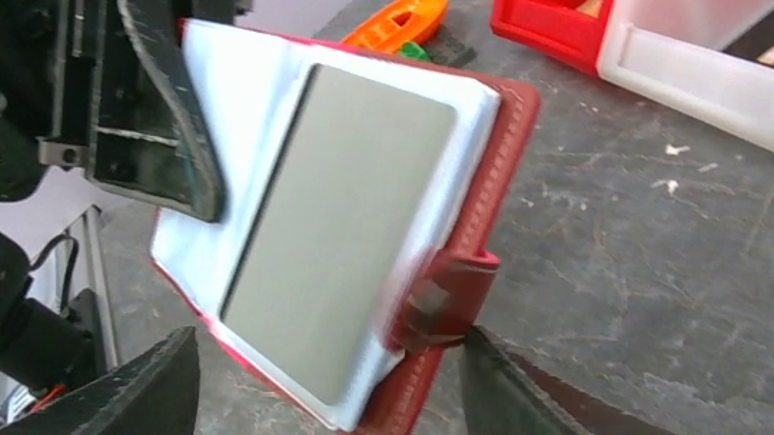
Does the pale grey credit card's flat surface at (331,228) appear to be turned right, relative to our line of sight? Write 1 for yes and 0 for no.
0
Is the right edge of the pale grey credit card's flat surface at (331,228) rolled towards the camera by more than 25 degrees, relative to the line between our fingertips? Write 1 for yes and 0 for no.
1
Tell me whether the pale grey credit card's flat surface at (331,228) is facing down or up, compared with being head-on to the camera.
up
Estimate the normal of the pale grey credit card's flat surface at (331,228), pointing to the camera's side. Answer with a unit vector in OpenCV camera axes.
x=-0.54, y=-0.14, z=-0.83
